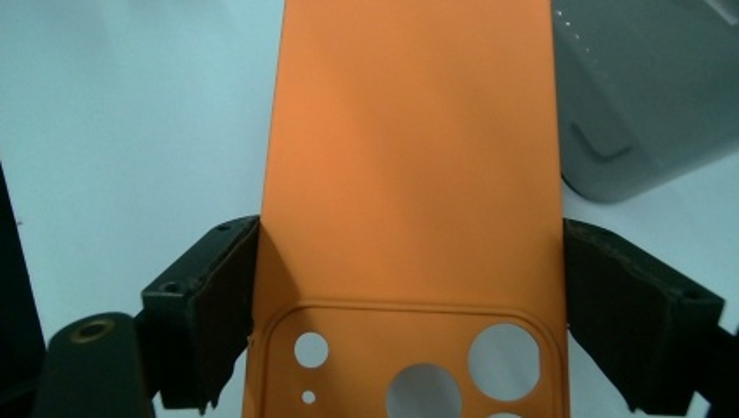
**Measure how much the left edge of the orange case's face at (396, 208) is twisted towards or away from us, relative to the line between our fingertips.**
2° away from us

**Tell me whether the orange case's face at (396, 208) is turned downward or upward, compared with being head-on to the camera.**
Upward

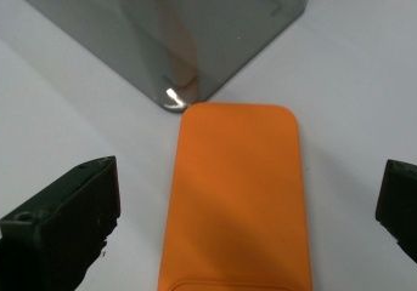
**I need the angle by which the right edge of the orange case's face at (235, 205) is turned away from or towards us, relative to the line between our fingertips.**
0°

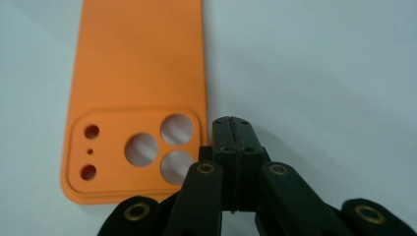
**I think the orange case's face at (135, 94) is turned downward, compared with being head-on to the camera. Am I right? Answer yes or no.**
No

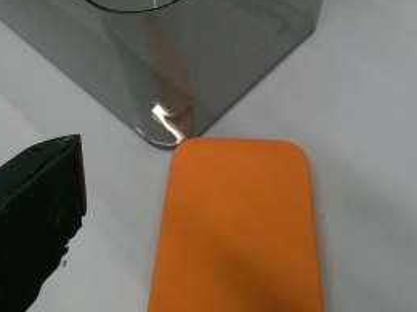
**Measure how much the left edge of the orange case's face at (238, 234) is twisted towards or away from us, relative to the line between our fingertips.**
1° away from us

